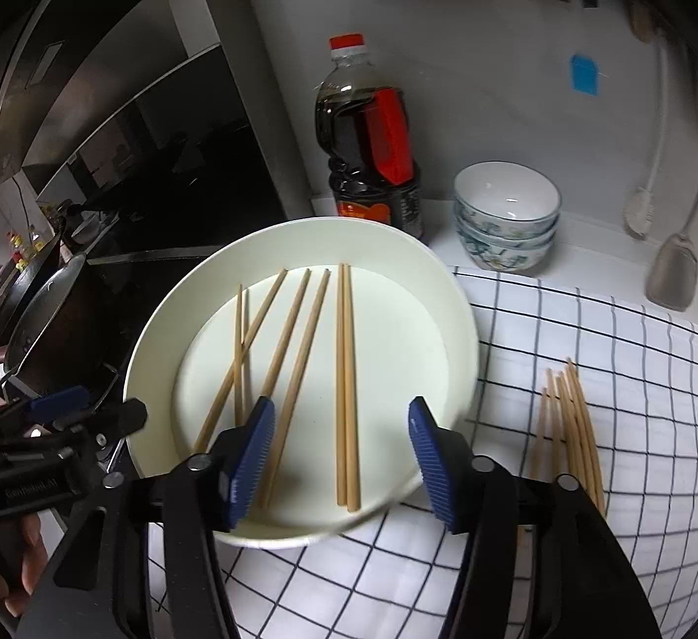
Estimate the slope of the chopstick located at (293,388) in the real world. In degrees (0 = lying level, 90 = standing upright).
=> 1 degree
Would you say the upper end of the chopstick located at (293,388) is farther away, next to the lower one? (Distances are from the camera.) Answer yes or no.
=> yes
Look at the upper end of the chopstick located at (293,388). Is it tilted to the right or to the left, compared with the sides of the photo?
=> right
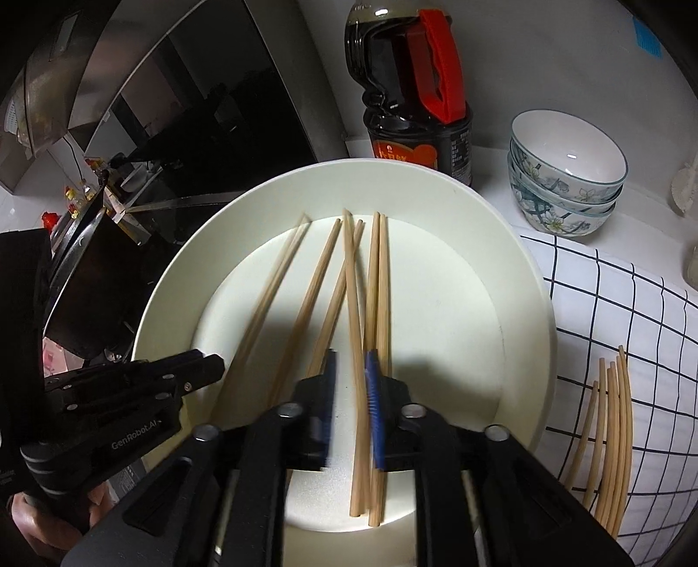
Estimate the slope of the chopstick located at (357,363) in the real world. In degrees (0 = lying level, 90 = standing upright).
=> 0 degrees
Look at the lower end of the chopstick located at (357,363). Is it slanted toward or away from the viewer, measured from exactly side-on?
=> toward
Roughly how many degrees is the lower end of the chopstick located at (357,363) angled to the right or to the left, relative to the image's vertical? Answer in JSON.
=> {"direction": "right", "degrees": 4}
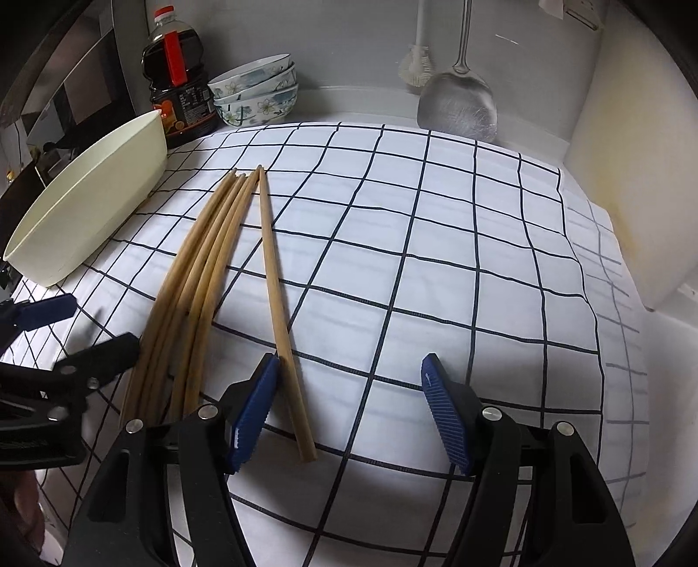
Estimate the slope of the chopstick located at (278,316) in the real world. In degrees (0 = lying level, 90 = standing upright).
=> 0 degrees
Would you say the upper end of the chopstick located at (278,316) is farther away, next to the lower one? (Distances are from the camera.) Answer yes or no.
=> yes
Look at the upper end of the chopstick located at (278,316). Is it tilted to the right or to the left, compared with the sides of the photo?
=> left
